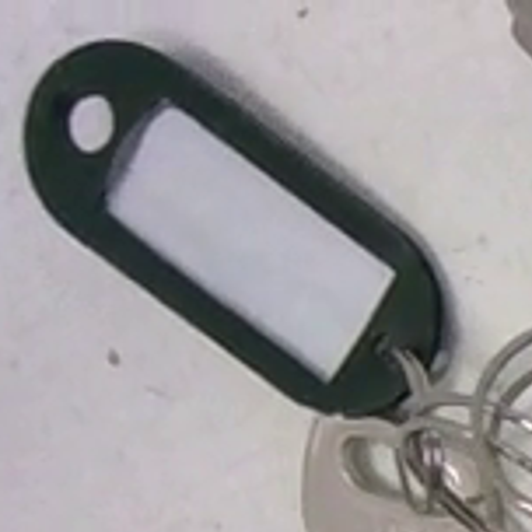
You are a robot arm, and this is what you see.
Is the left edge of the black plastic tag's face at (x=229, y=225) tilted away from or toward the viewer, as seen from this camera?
Away

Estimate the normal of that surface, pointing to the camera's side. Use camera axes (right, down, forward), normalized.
x=-0.75, y=0.02, z=-0.67

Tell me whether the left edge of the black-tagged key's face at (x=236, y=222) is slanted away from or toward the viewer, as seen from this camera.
Away

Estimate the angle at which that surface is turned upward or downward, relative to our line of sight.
1 degree down

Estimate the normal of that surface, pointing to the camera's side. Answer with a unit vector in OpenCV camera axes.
x=-0.75, y=0.03, z=-0.66

